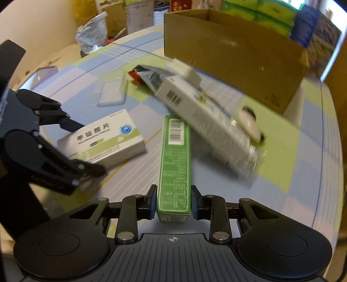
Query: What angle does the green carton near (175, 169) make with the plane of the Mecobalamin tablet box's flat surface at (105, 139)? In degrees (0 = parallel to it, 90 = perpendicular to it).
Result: 9 deg
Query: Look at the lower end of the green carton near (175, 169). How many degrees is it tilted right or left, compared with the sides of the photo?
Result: 2 deg left
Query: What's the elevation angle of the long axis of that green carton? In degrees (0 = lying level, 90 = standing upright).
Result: 8 deg
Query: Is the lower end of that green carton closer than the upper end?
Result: yes
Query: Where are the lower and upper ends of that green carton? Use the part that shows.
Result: (173, 222) and (177, 115)
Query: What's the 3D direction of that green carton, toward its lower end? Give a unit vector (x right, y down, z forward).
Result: [-0.04, 0.73, -0.68]
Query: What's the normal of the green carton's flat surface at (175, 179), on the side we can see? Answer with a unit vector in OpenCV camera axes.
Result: [0.01, -0.64, -0.77]
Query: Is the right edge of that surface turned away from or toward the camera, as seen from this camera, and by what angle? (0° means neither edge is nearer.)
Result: 2 deg away from the camera
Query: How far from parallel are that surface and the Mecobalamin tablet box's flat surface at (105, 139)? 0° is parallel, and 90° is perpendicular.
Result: 7 deg
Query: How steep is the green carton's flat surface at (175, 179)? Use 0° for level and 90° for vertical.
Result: 5 deg
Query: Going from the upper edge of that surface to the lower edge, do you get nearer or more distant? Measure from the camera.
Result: nearer
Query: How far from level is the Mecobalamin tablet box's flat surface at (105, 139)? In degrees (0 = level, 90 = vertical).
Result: 2 deg
